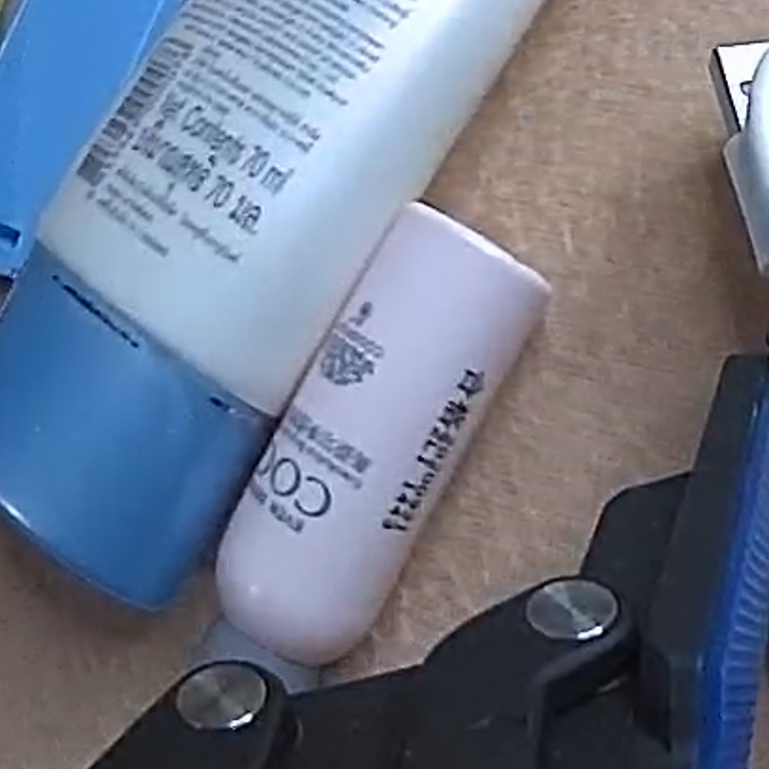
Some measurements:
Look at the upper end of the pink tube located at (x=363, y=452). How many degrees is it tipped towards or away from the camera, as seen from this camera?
Towards by 5°
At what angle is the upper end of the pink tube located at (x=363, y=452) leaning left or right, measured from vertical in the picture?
Right by 29°
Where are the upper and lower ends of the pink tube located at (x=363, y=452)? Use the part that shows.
(x=487, y=239) and (x=249, y=668)
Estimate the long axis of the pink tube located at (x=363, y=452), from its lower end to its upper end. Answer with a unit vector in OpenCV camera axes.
[0.51, -0.86, -0.02]
